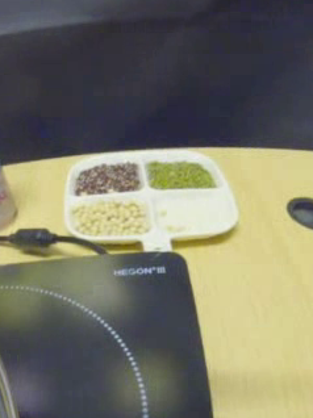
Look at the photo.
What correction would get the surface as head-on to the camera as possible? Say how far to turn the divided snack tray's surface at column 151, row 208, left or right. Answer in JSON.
{"turn": "right", "degrees": 7}
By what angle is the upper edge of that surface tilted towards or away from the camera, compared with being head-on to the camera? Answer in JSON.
{"direction": "away", "degrees": 53}
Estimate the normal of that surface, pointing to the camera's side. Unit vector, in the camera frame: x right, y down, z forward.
(-0.07, -0.80, -0.60)
